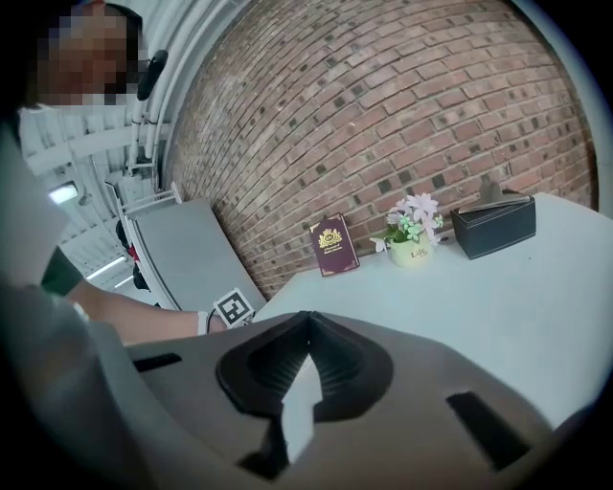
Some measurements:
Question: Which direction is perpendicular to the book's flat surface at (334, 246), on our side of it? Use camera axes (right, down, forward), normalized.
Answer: x=-0.58, y=-0.01, z=-0.82

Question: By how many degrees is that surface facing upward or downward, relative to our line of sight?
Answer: 0°

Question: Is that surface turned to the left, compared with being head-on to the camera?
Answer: Yes

